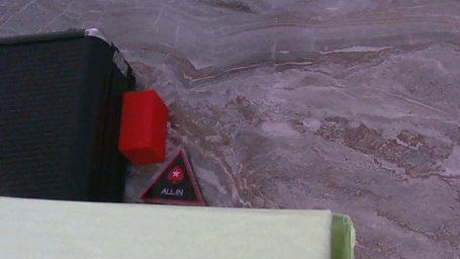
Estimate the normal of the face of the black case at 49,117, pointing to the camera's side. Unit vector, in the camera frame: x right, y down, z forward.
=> (-0.27, -0.52, -0.81)
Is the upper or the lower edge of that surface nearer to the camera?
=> lower
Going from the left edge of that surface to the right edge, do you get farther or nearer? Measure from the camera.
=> nearer
